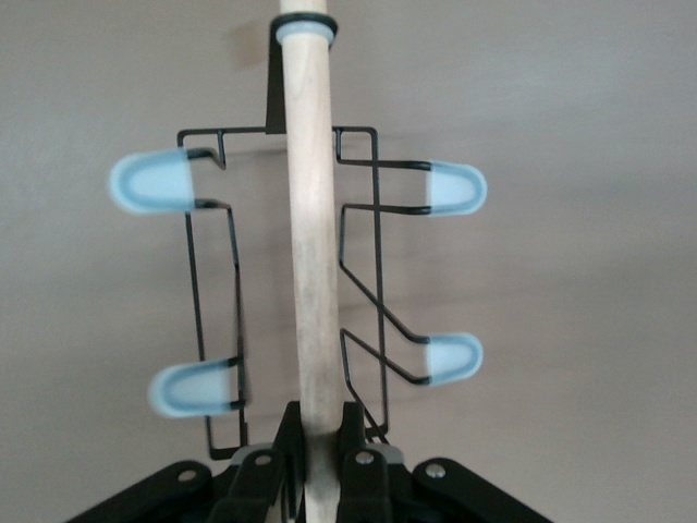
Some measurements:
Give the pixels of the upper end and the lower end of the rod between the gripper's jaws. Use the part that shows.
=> x=305, y=33 and x=326, y=522
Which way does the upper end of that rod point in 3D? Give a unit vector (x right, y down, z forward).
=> x=-0.03, y=-0.99, z=-0.11
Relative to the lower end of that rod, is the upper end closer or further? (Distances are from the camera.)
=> closer
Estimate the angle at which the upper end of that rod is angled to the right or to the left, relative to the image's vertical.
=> to the left by 2 degrees
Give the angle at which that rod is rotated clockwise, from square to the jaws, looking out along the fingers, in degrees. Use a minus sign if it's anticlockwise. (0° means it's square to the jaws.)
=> -1
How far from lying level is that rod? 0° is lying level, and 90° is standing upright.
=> 5 degrees
